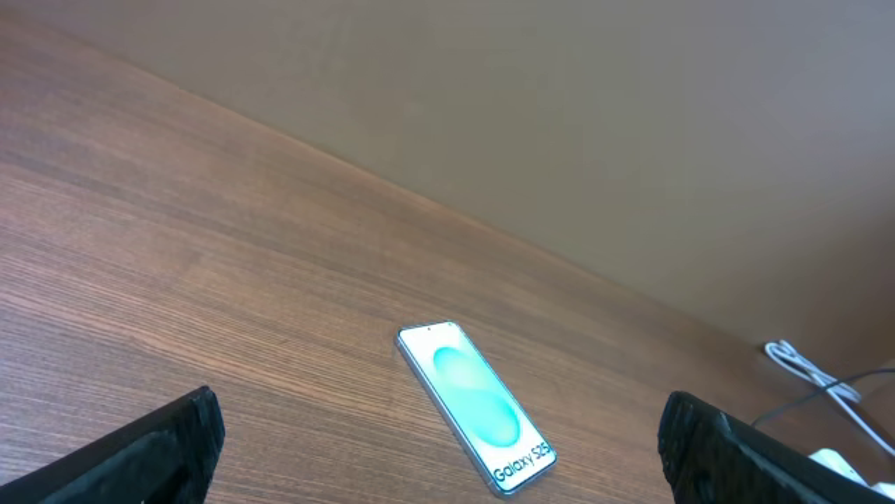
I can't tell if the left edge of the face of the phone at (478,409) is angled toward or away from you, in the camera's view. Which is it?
toward me
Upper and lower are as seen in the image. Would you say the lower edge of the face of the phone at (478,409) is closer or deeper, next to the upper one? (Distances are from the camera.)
closer
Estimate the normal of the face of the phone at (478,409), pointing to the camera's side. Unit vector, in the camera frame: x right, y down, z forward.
x=0.44, y=-0.76, z=-0.48
